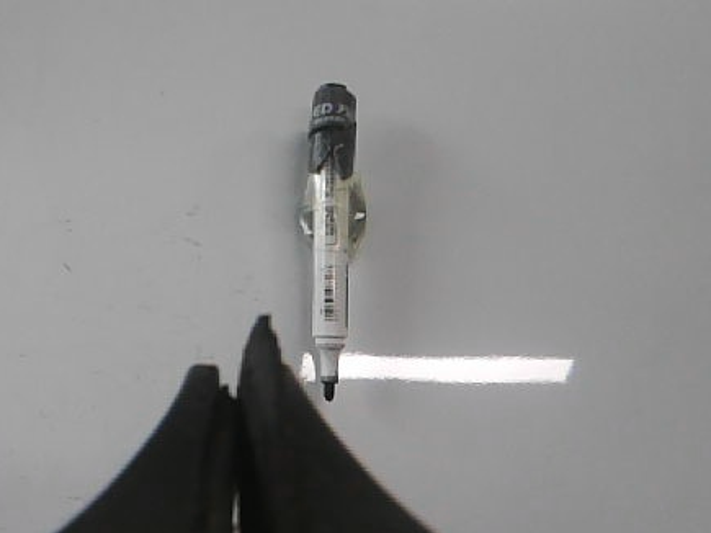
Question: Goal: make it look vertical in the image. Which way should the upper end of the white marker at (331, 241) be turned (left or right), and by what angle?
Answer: turn it 1° left

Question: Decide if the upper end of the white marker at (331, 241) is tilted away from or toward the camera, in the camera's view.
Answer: away

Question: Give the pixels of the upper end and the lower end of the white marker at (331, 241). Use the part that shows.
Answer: (333, 84) and (329, 399)

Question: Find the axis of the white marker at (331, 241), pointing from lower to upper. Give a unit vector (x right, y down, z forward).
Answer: x=0.01, y=-0.99, z=0.12

